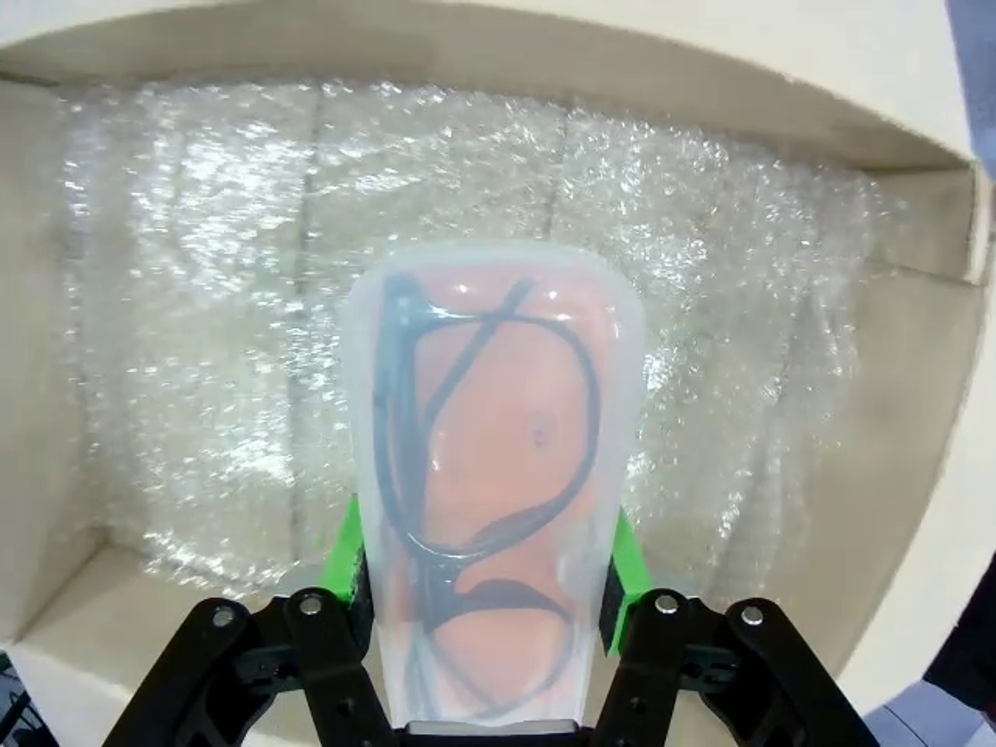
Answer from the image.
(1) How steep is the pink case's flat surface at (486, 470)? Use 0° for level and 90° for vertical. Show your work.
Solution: Normal (right, down, forward): [0.05, 0.19, -0.98]
Up: [0.01, 0.29, -0.96]
Result: 6 degrees
